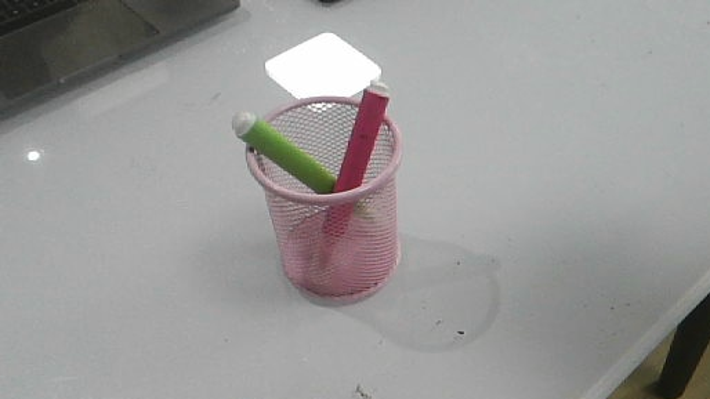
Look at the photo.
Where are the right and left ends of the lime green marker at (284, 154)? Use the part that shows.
(332, 189) and (233, 117)
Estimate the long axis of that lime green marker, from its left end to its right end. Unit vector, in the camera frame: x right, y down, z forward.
(0.64, 0.47, 0.61)
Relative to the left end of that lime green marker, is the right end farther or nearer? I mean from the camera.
farther
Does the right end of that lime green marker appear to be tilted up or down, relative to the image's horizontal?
down
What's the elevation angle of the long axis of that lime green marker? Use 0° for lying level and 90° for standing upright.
54°
